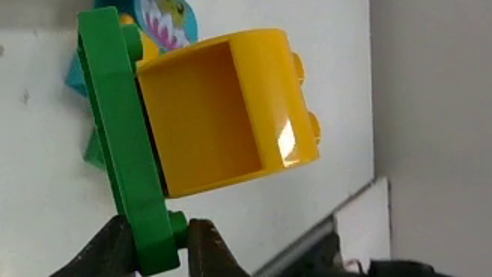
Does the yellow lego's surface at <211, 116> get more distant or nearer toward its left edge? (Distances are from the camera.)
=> more distant
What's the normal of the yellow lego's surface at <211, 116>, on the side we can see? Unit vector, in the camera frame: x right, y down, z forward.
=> (-0.15, 0.01, -0.99)
